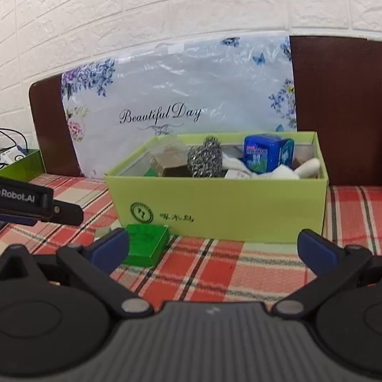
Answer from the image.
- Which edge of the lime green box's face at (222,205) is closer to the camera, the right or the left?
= The right edge
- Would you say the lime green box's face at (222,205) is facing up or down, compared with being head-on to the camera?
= Down
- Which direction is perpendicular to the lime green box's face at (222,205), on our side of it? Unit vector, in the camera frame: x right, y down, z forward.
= [-0.33, 0.53, -0.78]
